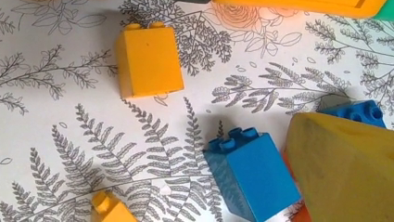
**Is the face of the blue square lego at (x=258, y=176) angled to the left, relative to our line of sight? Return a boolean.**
false

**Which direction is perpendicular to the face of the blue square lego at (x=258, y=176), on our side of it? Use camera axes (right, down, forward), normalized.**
[0.35, -0.08, -0.93]

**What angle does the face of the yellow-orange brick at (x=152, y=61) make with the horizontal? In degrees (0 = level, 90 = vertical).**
1 degree

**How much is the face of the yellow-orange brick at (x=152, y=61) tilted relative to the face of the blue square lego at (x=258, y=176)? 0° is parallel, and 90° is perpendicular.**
3 degrees

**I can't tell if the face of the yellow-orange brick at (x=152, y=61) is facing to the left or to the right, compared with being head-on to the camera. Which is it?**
right

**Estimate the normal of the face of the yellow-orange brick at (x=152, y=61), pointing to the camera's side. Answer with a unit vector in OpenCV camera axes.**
[0.40, -0.05, -0.92]

